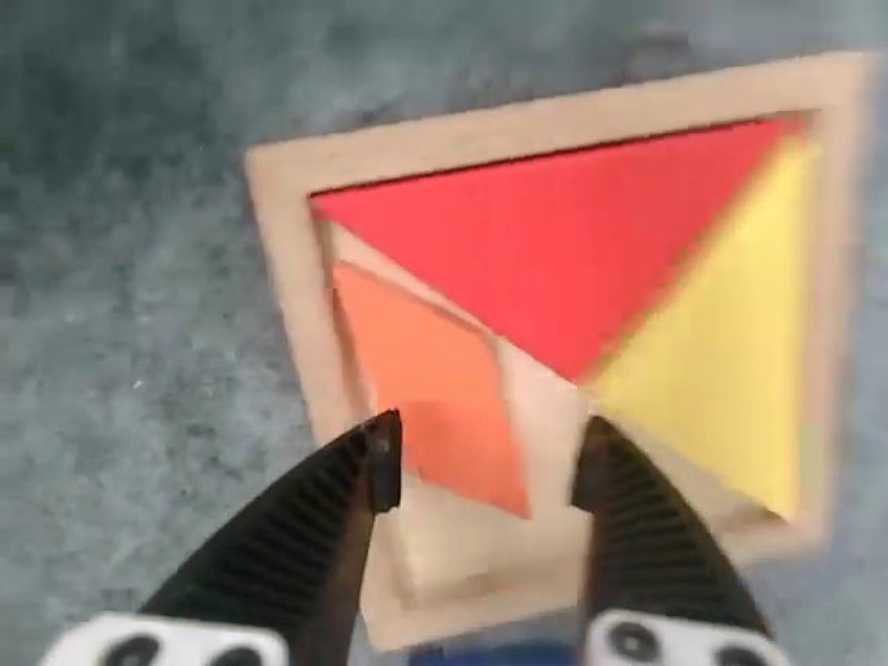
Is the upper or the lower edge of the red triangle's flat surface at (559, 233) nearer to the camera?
The upper edge.

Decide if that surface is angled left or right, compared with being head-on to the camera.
Right.

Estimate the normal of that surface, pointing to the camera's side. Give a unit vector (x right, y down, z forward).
x=0.13, y=0.38, z=-0.92

